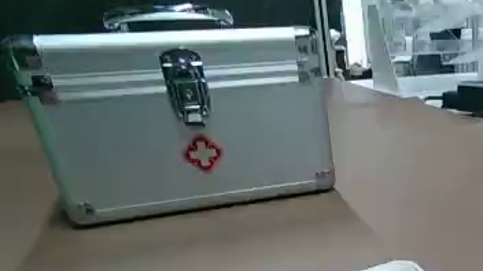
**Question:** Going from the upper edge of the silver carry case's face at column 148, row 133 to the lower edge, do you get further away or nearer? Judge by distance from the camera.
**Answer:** further away

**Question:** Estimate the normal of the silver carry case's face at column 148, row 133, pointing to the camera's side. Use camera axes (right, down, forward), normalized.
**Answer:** [0.09, 0.15, -0.98]

